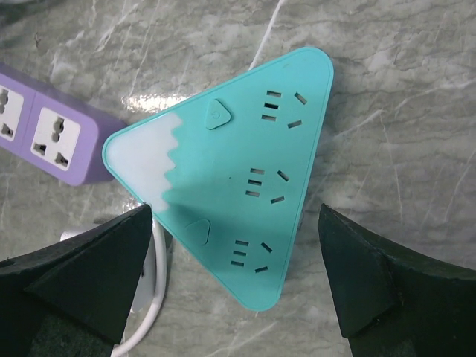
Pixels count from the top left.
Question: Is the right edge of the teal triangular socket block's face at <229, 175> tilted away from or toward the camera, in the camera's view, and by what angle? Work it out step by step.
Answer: Normal (right, down, forward): (-0.06, 0.13, -0.99)
Result: 5 degrees toward

